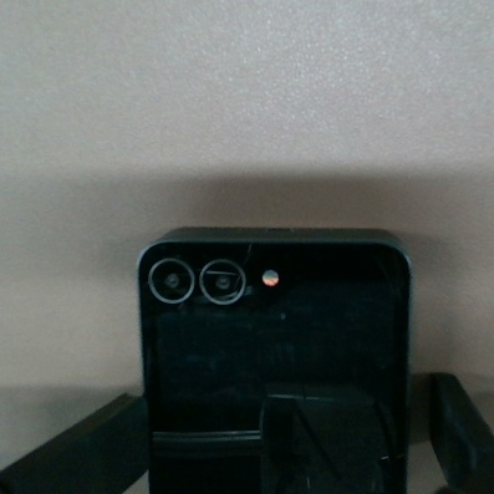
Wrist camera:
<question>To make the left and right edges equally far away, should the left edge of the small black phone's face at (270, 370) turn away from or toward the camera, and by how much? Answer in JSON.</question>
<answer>{"turn": "toward", "degrees": 8}</answer>
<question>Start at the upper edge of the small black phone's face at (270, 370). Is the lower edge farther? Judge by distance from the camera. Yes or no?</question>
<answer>Yes.</answer>
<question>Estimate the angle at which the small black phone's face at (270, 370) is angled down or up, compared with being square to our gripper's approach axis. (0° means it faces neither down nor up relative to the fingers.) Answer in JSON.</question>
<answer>{"direction": "down", "degrees": 1}</answer>
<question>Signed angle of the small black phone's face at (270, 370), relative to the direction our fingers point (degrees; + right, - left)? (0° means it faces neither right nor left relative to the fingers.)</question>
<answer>-2</answer>
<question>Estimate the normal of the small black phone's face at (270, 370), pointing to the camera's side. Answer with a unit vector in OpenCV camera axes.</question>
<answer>[-0.17, 0.20, -0.96]</answer>
